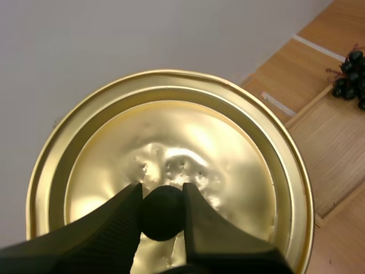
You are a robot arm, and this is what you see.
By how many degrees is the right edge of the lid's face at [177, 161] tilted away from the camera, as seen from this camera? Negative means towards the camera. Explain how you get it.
Normal (right, down, forward): x=-0.06, y=-0.11, z=-0.99
Result: -4
